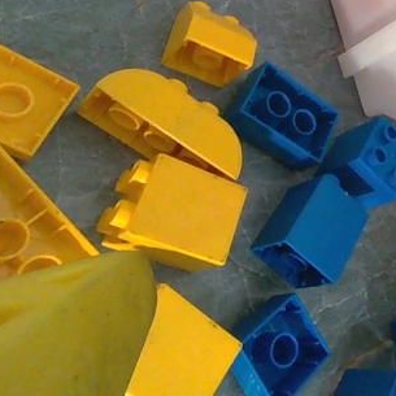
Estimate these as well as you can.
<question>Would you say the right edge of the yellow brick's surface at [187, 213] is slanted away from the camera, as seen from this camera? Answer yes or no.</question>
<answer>yes</answer>
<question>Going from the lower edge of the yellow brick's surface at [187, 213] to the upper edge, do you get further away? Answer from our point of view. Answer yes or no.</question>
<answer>yes</answer>
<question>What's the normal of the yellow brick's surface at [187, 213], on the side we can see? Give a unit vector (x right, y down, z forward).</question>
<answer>[0.36, -0.17, -0.92]</answer>
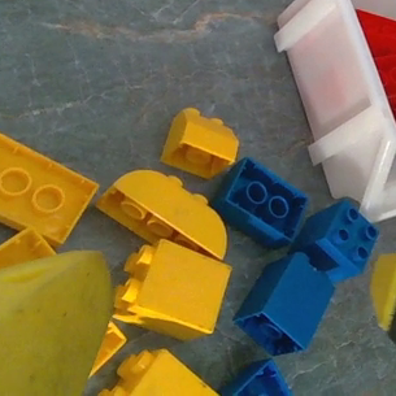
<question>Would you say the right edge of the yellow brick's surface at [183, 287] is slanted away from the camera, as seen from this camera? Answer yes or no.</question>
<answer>yes</answer>
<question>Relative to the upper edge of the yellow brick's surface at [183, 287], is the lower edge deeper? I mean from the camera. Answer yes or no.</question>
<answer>no</answer>
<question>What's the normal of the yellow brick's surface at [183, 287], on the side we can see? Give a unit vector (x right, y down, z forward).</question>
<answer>[0.39, -0.28, -0.88]</answer>
